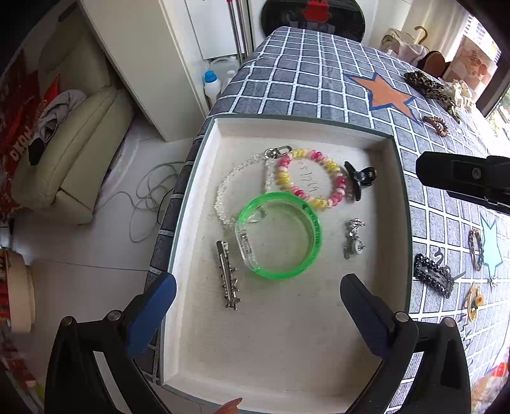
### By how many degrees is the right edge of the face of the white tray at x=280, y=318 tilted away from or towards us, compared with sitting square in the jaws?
6 degrees towards us

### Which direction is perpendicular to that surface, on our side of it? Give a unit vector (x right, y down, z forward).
(-0.11, -0.35, -0.93)

